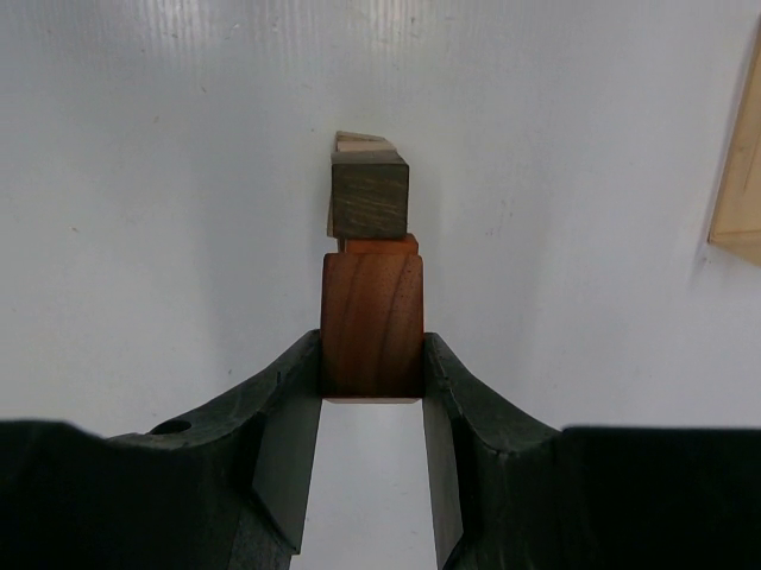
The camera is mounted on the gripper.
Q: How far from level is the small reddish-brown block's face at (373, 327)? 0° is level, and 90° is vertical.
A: 31°
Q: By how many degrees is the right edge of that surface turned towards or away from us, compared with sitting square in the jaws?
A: 2° away from us
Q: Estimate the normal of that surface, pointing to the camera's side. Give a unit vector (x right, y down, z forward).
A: x=0.01, y=-0.12, z=-0.99
